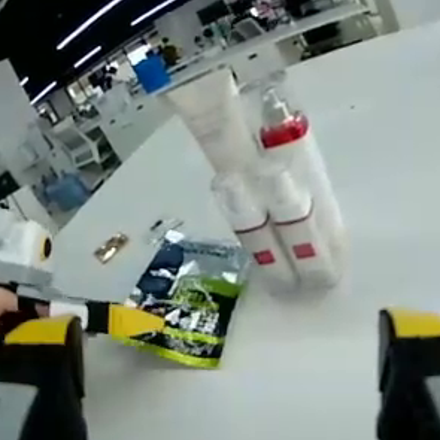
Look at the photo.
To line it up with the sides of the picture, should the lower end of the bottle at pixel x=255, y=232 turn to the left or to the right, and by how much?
Turn it to the left by 28 deg
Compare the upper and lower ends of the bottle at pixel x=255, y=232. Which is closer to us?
The upper end
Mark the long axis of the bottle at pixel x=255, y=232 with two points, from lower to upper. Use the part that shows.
x=287, y=292 and x=223, y=172
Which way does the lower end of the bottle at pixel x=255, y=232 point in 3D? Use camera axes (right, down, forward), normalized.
(0.46, 0.78, 0.43)
